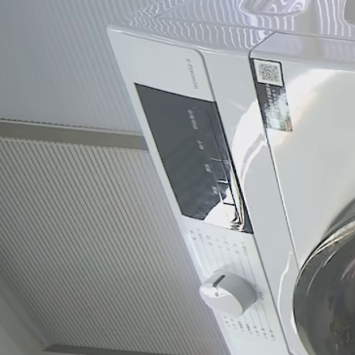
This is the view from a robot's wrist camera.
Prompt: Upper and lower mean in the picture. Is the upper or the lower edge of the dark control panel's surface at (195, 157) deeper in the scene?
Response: lower

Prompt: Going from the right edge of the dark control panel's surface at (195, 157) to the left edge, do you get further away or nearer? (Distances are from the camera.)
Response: further away

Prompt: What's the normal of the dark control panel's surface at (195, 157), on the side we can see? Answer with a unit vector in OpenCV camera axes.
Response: (-0.65, 0.56, -0.52)

